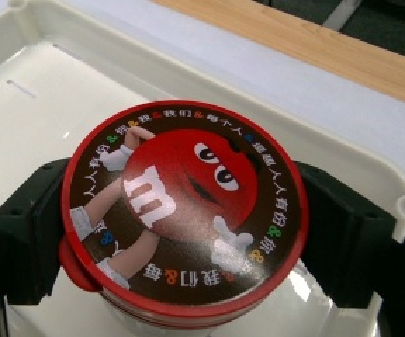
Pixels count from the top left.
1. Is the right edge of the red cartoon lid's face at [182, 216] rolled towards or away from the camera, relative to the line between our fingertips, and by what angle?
away from the camera by 1°
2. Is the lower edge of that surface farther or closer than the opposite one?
closer
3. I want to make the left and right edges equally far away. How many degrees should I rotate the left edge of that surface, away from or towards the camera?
turn it away from the camera by 7°
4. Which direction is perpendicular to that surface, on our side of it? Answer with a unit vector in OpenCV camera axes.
[0.16, -0.53, -0.83]
